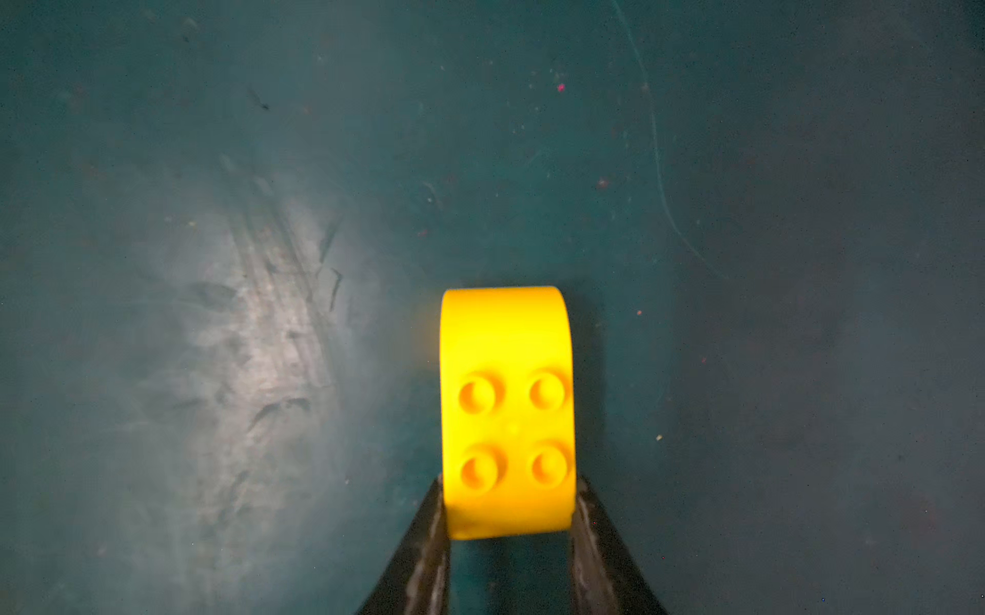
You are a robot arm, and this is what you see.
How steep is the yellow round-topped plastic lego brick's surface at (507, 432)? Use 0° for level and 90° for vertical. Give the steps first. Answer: Normal (right, down, forward): (0.06, -0.05, -1.00)
Up: (0.06, -0.03, -1.00)
Result: 1 deg
